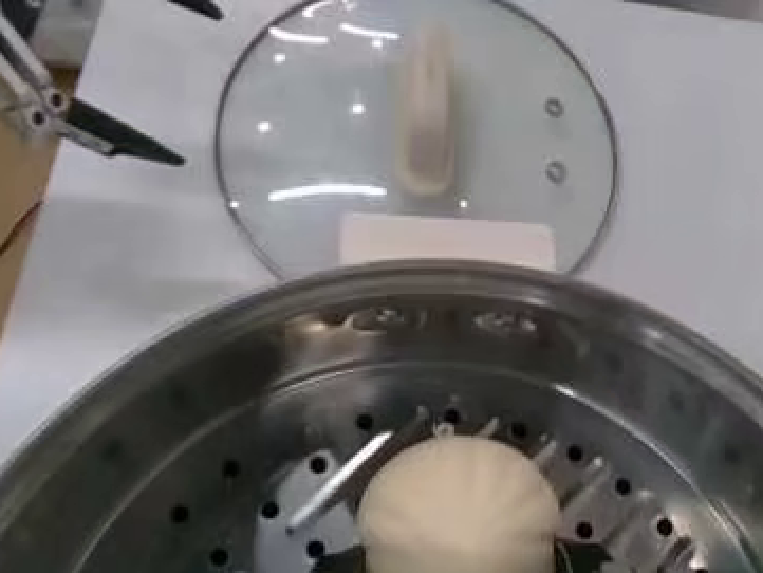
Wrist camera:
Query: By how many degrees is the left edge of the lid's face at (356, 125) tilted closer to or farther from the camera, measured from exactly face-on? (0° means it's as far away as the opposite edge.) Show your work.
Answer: Normal (right, down, forward): [-0.01, -0.43, -0.90]
Result: 3° farther from the camera
